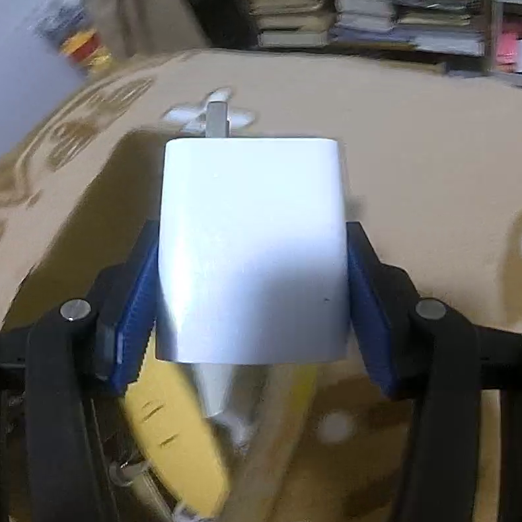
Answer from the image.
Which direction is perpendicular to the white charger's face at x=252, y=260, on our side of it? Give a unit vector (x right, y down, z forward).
(0.00, -0.09, -1.00)
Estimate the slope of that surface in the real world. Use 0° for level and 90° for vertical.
29°
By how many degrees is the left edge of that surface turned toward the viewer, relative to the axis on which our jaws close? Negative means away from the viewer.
-1
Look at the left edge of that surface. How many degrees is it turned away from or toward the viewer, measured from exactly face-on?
1° away
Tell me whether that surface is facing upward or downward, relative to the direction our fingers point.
up
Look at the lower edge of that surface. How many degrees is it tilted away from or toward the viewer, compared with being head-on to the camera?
5° toward
